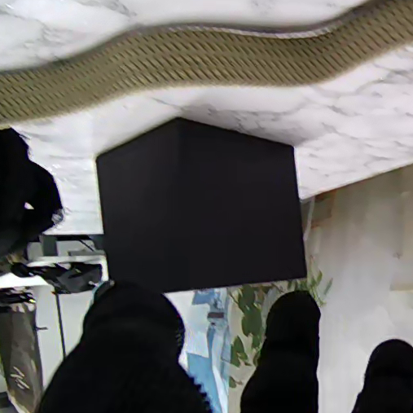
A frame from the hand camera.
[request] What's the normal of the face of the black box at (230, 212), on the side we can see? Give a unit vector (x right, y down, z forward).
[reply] (0.56, -0.15, -0.81)
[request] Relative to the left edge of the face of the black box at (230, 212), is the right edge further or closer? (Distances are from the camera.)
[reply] further
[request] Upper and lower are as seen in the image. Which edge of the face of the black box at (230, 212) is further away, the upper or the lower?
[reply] the upper edge
